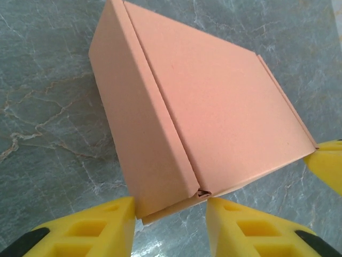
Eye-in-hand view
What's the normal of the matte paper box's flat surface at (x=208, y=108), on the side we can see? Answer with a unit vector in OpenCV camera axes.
[0.57, -0.44, -0.69]
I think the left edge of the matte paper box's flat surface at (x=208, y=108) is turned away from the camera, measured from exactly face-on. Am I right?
no
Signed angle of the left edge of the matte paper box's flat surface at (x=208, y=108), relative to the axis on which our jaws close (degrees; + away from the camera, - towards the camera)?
-36
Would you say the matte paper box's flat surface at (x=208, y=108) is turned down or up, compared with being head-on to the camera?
up
